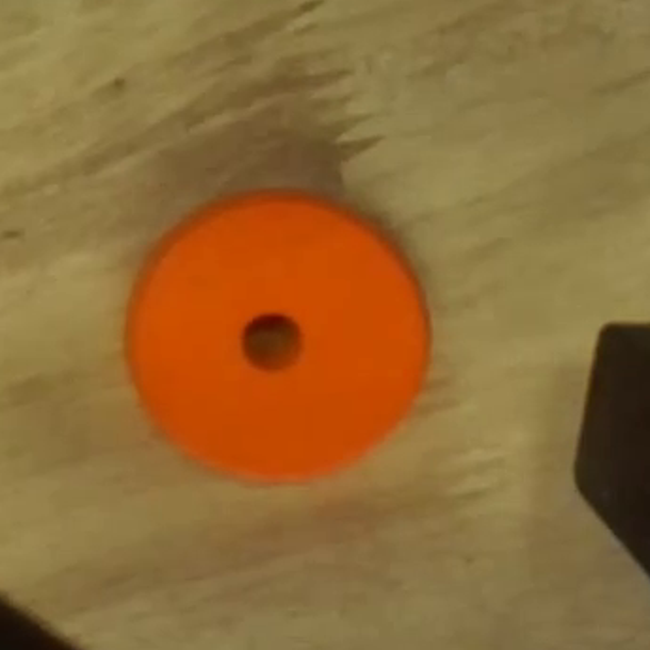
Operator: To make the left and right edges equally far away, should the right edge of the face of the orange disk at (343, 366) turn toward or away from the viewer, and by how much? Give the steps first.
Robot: Normal (right, down, forward): x=0.09, y=0.23, z=-0.97
Result: turn it 6 degrees toward the viewer
